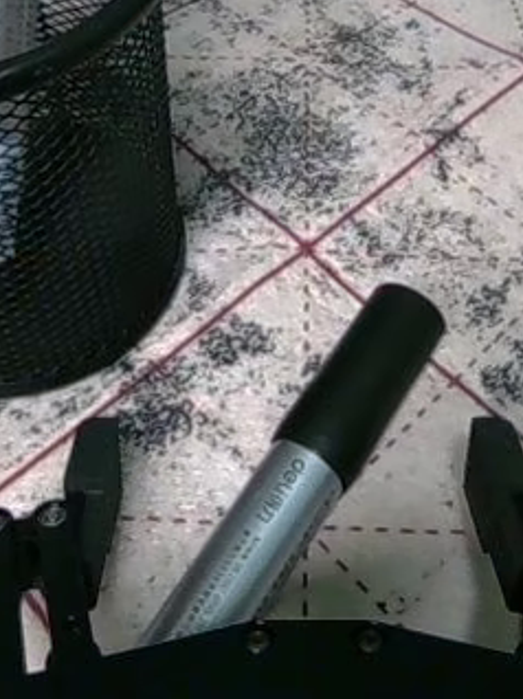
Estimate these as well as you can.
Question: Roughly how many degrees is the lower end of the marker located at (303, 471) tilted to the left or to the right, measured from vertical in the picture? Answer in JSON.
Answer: {"direction": "left", "degrees": 33}

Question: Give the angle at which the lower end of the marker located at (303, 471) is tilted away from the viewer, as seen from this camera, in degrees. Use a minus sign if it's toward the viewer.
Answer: -19

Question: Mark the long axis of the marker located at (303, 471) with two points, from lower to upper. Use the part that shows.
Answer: (173, 668) and (420, 295)

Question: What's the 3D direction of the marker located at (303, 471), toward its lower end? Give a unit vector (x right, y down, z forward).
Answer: x=-0.56, y=0.73, z=-0.39

